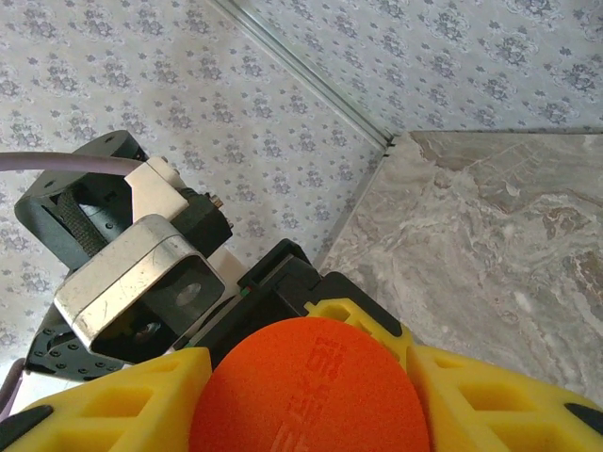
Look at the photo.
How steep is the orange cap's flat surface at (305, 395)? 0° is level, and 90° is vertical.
46°
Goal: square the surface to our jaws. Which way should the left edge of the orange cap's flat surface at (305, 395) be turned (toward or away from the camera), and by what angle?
turn it toward the camera by 2°
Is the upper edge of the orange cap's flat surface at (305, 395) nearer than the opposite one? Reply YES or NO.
NO
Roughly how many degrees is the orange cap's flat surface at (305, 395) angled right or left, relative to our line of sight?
left by 3°
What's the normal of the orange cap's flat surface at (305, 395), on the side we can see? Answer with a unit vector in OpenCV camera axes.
[-0.06, -0.61, -0.79]
